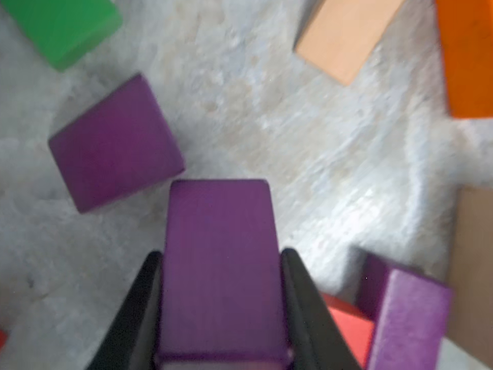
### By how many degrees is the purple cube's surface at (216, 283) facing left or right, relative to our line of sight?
2 deg right

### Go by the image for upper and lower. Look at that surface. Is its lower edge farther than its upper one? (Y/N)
N

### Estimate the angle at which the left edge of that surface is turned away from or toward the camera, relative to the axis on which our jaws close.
3 deg toward the camera

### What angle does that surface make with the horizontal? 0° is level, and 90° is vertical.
39 deg

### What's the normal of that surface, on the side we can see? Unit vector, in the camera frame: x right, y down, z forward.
x=0.09, y=-0.50, z=-0.86

